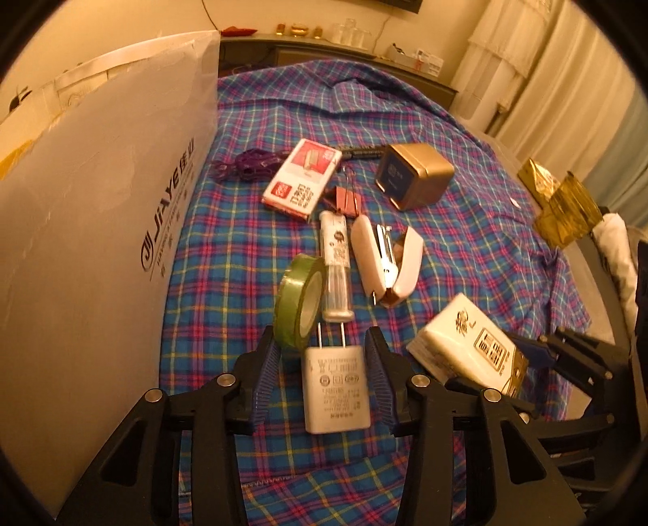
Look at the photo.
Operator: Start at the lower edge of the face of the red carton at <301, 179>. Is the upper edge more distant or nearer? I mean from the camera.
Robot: More distant
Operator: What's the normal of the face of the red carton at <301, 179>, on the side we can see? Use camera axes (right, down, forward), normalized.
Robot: [0.17, -0.29, -0.94]
